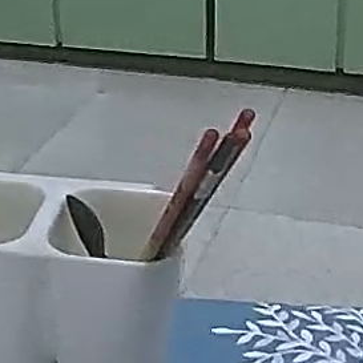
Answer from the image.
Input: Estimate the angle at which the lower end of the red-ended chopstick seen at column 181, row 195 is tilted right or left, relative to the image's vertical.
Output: 29° left.
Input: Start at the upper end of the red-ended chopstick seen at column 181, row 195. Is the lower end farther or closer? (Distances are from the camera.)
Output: Farther.
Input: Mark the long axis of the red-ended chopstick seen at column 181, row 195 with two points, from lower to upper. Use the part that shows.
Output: column 145, row 260 and column 216, row 130
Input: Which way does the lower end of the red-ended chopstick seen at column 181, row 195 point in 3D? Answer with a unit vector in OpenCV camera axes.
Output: [-0.31, 0.58, 0.75]
